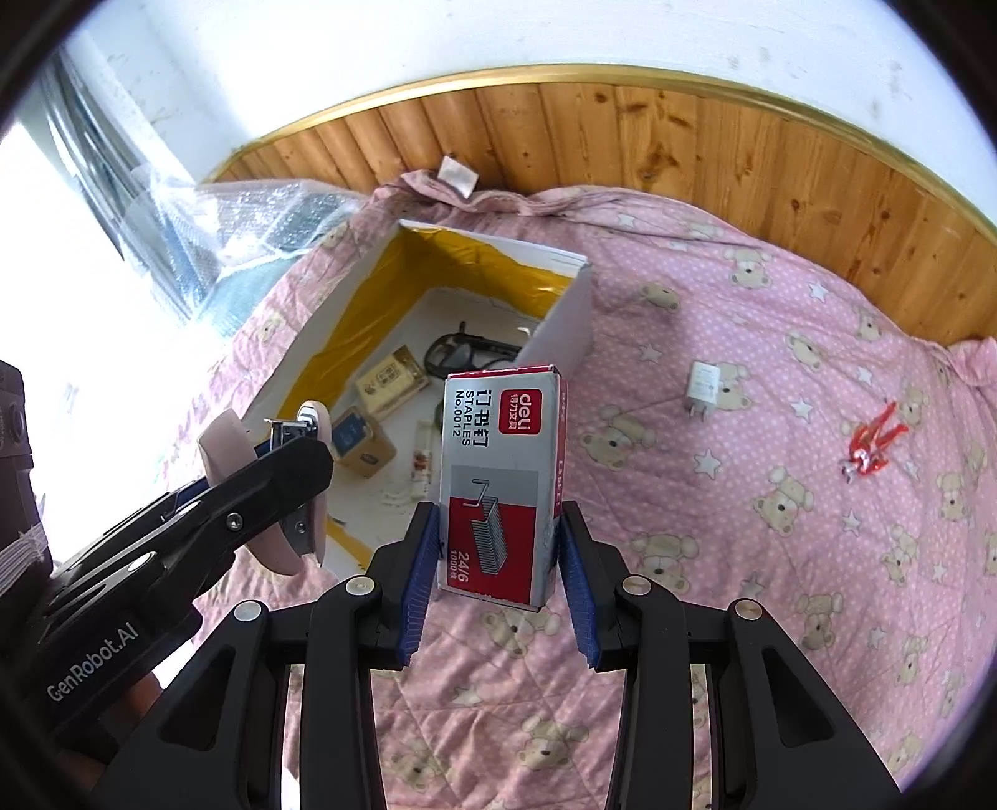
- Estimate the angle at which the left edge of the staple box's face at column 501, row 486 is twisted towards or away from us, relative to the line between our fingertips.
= away by 26°
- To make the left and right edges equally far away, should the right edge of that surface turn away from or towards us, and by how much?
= turn it away from us by 25°
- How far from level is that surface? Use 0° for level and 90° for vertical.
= 22°
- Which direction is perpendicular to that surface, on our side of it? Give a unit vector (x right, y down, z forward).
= x=-0.43, y=-0.13, z=-0.89
